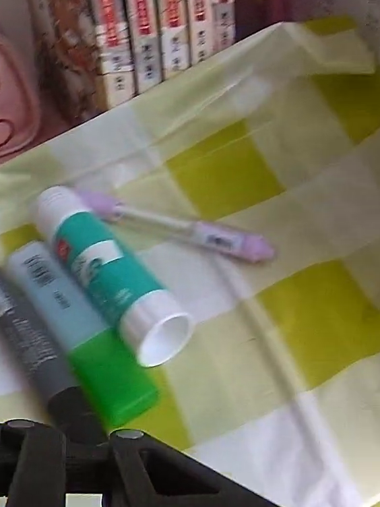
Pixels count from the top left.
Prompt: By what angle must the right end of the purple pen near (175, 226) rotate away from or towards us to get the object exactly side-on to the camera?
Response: Turn it away from us by 26°.

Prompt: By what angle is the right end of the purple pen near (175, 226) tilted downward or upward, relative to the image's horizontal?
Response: Down by 16°.

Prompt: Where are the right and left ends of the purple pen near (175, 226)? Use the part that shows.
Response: (274, 257) and (73, 198)

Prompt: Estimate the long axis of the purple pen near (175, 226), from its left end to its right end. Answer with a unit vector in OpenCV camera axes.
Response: x=0.88, y=0.26, z=-0.39

